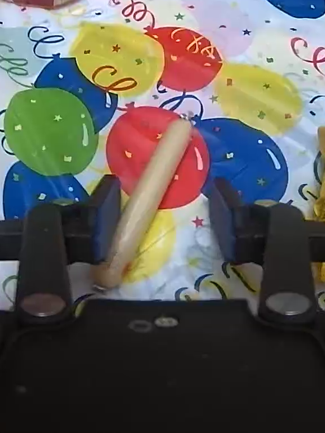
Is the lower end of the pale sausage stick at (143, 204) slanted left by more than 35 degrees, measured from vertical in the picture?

no

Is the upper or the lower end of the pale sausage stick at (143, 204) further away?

upper

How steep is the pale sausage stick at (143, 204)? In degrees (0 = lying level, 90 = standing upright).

6 degrees

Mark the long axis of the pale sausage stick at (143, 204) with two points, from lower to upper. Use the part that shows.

(102, 288) and (184, 118)

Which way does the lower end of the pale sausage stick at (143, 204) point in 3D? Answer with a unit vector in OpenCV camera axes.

(-0.37, 0.83, -0.42)

